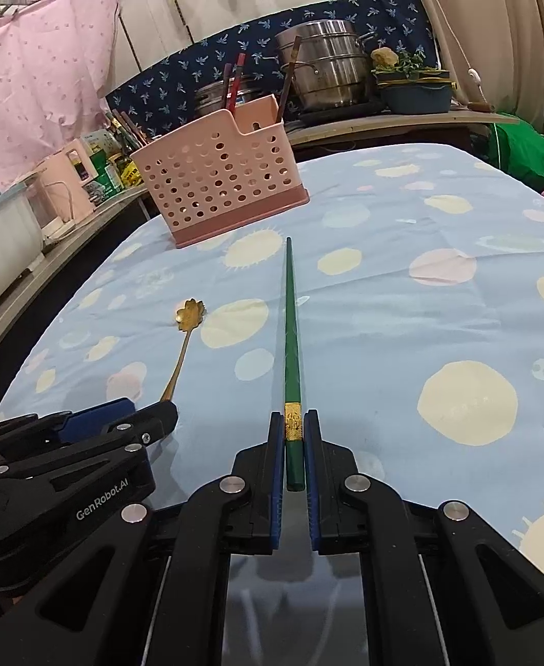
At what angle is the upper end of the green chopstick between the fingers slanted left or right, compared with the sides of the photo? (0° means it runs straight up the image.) 2 deg left
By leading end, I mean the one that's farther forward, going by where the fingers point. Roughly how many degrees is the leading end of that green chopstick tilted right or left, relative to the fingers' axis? 2 deg left
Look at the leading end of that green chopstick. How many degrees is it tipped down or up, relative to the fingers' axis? 22 deg up
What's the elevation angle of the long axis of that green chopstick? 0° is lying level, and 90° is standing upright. 6 deg
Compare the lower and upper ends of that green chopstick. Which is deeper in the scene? the upper end
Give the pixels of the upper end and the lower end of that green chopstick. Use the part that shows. column 288, row 237 and column 296, row 491
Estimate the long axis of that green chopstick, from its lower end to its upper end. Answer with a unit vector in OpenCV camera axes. x=0.03, y=-0.57, z=0.82
